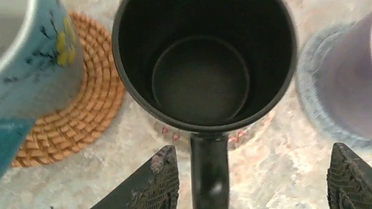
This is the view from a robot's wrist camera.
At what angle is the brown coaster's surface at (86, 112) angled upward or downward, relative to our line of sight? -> up by 9 deg
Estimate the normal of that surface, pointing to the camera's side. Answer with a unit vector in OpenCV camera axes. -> x=-0.01, y=-0.17, z=-0.99
